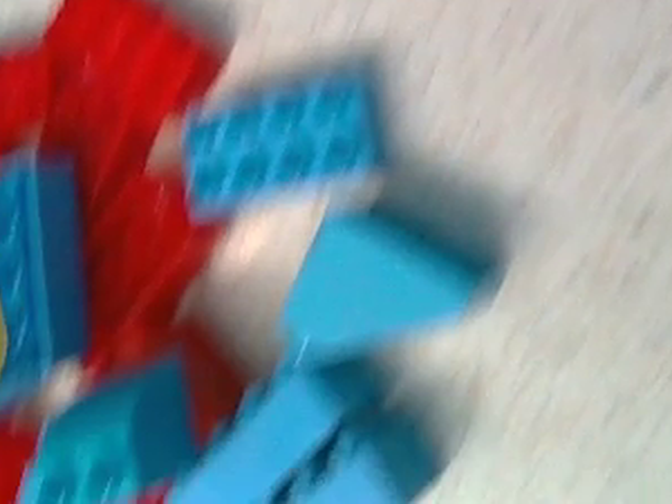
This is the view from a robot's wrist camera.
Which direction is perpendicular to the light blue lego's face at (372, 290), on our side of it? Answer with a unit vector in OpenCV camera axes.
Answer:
x=-0.44, y=0.11, z=-0.89
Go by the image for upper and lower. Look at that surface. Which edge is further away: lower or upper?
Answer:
Lower
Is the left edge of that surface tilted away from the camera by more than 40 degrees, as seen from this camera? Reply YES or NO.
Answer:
NO
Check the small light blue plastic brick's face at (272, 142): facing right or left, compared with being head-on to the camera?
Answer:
Left
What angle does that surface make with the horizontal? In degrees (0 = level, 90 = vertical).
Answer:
1 degree
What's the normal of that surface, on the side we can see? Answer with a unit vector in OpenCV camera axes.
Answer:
x=-0.44, y=0.08, z=-0.89
